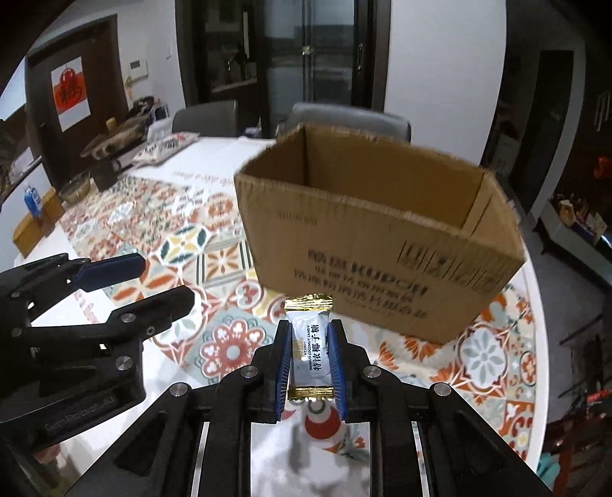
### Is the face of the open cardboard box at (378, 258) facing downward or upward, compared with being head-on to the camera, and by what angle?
Downward by 46°

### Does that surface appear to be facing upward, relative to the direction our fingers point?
No

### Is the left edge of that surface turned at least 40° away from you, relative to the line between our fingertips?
No

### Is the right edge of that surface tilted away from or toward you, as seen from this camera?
Toward me

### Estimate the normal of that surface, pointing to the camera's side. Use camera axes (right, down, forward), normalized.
x=-0.40, y=0.68, z=-0.62

